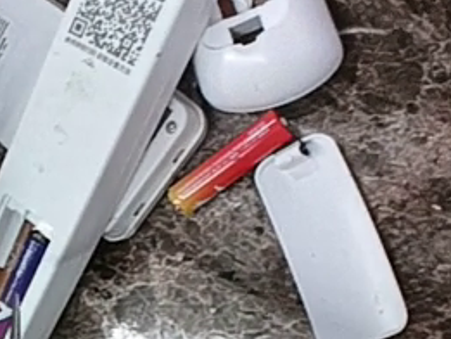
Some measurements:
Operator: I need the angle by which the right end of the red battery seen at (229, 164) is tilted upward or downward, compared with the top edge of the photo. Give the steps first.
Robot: Ends: right (284, 122); left (174, 206)
Result: Up by 37°.
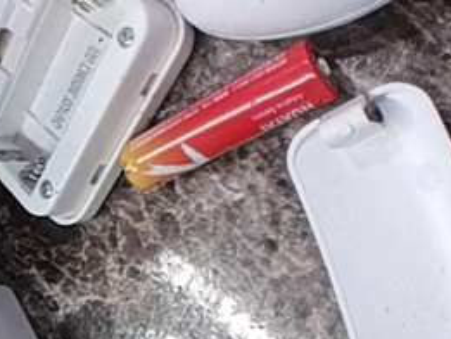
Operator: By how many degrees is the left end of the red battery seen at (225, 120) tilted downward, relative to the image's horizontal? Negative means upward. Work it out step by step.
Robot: Ends: left (126, 175); right (326, 68)
Result: 28
